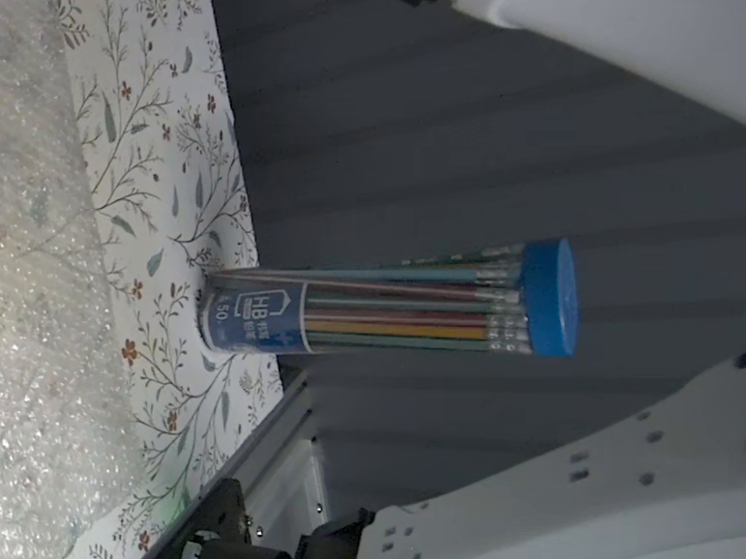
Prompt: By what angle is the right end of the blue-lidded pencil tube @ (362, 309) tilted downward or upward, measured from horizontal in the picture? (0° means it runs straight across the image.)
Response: upward by 3°

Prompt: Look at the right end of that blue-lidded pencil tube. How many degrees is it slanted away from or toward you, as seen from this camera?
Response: toward me by 14°

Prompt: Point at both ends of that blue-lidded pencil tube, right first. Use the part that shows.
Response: (577, 298) and (199, 317)

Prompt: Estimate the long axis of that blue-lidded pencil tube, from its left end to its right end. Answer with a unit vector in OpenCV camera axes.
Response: x=0.97, y=-0.07, z=-0.23

